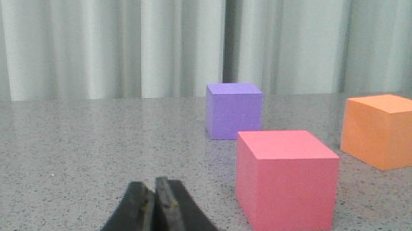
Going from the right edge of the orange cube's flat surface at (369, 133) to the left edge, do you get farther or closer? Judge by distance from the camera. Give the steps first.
Normal (right, down, forward): x=-0.92, y=0.11, z=-0.38
Result: Farther.
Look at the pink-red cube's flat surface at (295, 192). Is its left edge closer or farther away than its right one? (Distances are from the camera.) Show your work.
Normal (right, down, forward): x=0.14, y=0.29, z=-0.95
Result: Closer.
